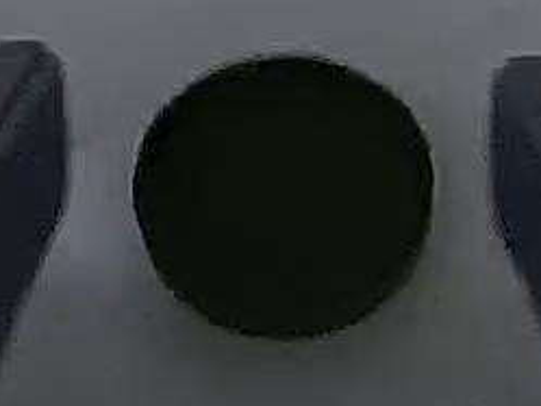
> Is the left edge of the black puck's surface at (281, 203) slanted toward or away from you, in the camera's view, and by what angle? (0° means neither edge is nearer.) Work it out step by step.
Normal (right, down, forward): (-0.10, -0.25, -0.96)
Result: 6 deg away
